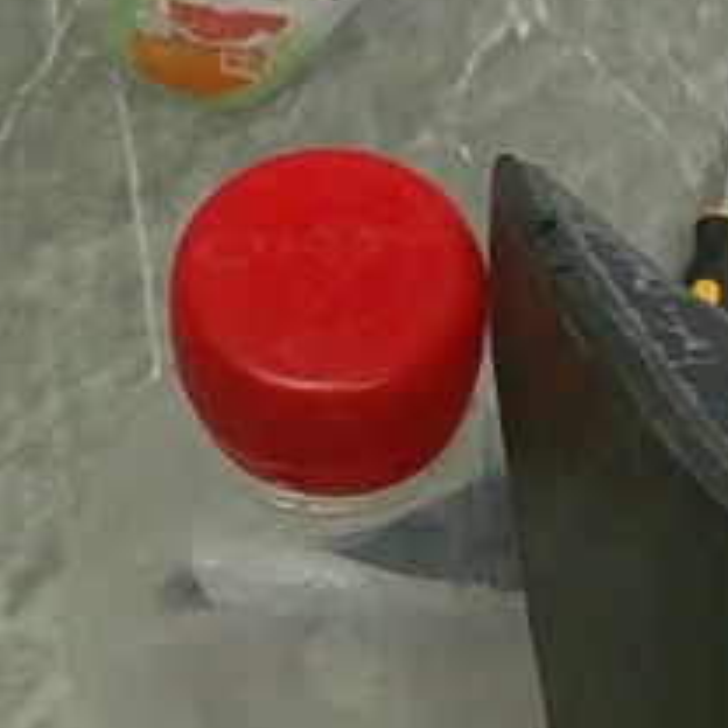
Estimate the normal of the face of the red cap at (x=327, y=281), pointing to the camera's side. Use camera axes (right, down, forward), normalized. x=0.01, y=-0.36, z=-0.93
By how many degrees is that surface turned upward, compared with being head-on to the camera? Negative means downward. 24
